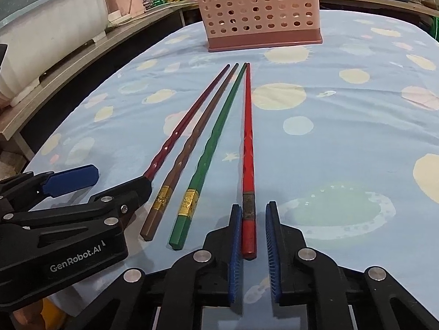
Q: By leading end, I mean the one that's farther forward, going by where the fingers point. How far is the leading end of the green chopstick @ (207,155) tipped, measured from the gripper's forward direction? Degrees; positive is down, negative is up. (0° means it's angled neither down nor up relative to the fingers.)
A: -31
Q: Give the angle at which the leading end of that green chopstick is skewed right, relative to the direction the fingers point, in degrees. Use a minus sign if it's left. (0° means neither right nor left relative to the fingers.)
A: 9
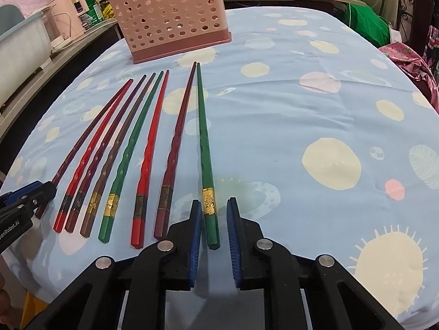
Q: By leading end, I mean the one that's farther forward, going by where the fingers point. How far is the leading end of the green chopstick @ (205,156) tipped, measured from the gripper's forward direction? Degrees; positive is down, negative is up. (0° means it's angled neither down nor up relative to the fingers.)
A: -35
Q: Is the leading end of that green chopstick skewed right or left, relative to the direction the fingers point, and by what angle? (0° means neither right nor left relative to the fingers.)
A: Left by 6°.
